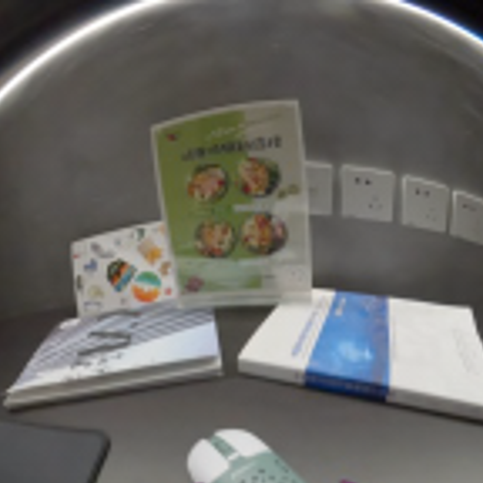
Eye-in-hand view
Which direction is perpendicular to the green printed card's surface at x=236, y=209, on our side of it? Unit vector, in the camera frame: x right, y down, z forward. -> (-0.20, 0.18, -0.96)
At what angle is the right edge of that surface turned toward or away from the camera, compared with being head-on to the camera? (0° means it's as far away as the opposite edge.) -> 13° toward the camera
